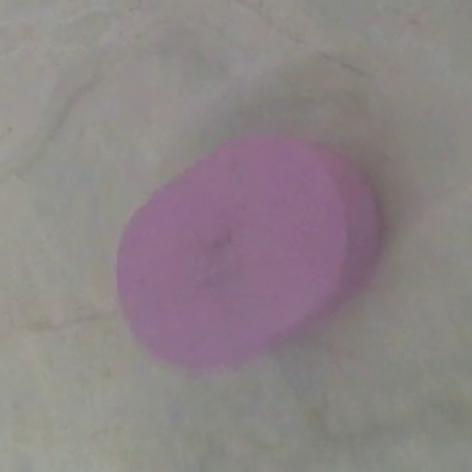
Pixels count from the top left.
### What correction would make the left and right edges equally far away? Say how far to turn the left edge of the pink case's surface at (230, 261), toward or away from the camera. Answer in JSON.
{"turn": "toward", "degrees": 32}

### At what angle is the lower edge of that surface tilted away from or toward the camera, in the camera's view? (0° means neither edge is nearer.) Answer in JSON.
{"direction": "away", "degrees": 6}

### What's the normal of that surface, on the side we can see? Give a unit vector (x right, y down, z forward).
x=-0.53, y=0.07, z=-0.85

